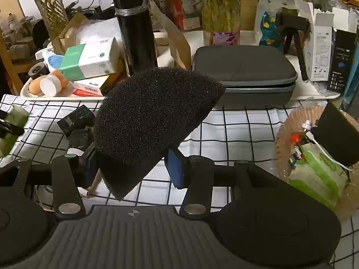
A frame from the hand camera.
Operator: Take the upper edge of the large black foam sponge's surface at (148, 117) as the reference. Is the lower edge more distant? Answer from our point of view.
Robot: Yes
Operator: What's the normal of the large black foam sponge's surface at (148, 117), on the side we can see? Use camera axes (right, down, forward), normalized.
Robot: (0.13, 0.22, -0.97)
